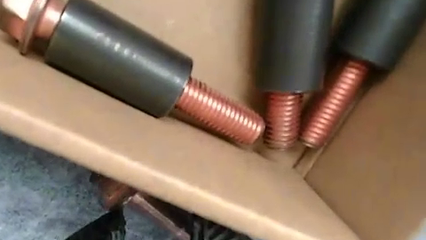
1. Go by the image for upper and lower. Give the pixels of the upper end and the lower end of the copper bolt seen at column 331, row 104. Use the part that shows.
column 359, row 60 and column 305, row 145
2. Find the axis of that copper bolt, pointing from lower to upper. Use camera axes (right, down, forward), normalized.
[0.47, -0.88, -0.12]
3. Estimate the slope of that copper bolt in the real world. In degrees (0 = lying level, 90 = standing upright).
4°
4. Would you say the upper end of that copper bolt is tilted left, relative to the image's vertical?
no
